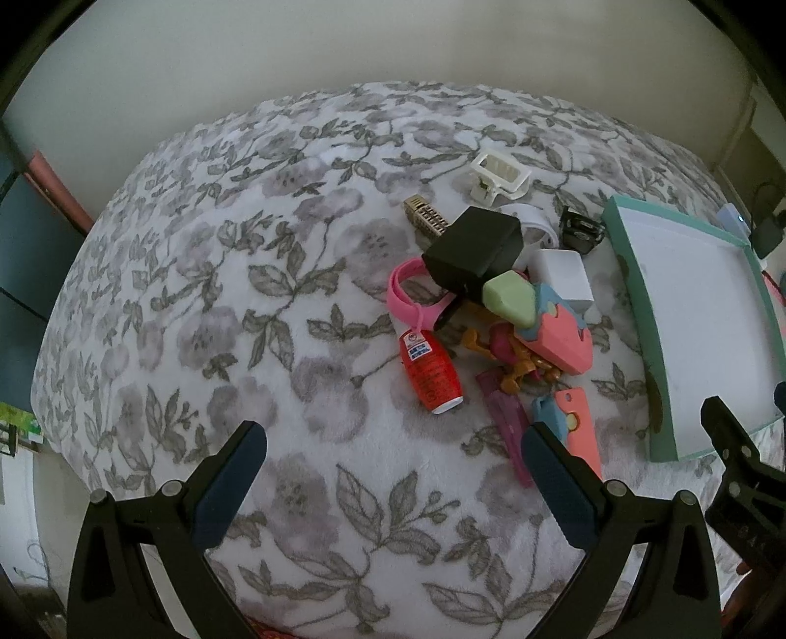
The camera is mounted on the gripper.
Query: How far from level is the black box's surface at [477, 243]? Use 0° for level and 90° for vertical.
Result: 11°.
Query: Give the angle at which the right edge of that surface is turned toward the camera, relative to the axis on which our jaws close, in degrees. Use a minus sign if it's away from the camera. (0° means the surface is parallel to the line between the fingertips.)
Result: 18
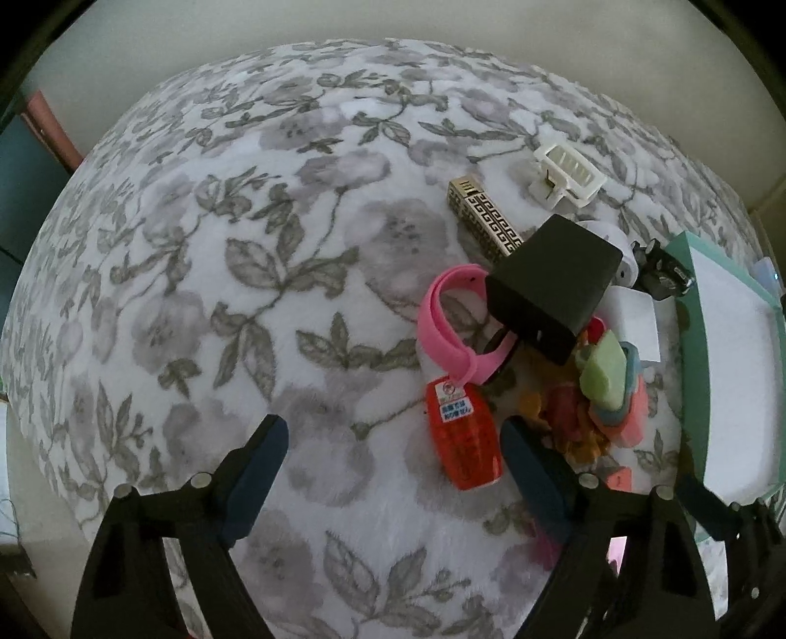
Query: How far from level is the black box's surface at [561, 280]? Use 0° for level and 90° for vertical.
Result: 9°.
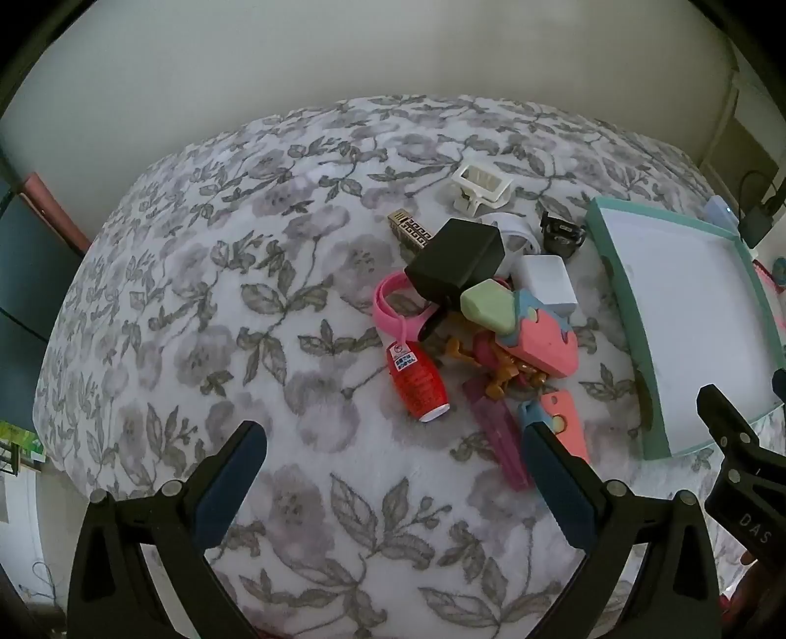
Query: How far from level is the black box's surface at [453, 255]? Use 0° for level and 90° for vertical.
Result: 18°.
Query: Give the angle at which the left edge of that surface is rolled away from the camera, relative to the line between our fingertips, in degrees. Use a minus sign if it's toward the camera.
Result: 24
